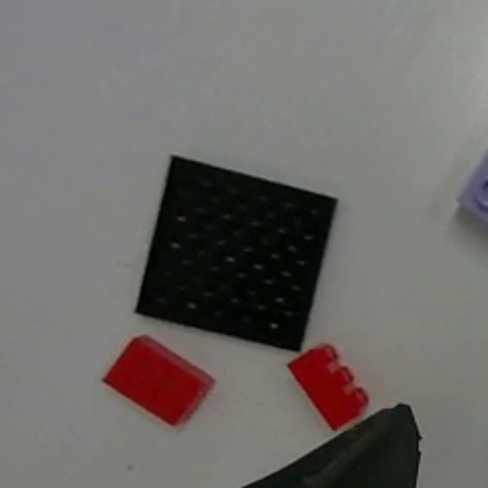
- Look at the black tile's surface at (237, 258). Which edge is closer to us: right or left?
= The right edge
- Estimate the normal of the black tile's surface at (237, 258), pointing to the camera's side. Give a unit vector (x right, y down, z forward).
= [-0.29, -0.03, -0.96]
